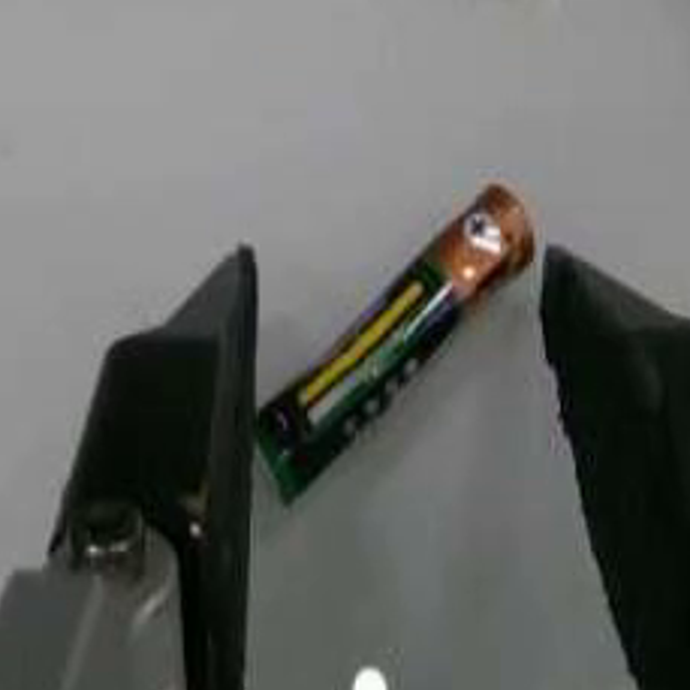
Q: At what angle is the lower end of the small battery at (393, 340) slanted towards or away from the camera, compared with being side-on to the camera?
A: Towards by 21°.
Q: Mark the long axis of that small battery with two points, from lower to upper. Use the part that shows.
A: (267, 471) and (522, 207)
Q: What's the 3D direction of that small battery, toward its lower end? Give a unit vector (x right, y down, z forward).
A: x=-0.76, y=0.58, z=-0.31
